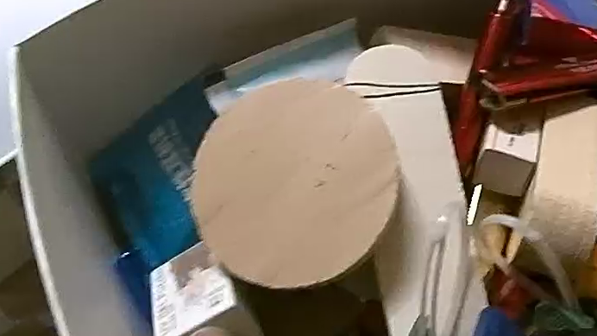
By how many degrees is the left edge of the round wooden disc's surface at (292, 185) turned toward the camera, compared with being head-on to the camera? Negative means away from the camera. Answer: -14
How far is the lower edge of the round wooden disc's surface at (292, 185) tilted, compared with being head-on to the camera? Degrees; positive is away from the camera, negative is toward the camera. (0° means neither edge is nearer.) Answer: -14
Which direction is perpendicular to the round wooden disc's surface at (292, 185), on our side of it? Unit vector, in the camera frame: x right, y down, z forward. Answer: x=-0.22, y=-0.27, z=-0.94
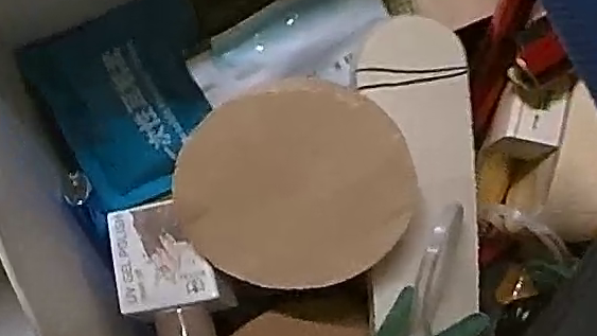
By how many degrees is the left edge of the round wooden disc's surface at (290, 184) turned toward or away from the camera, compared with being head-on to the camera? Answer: away by 4 degrees
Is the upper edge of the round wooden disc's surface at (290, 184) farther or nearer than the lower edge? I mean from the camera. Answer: nearer
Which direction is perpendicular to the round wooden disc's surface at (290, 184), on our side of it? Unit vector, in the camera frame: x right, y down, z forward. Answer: x=-0.06, y=0.30, z=-0.95
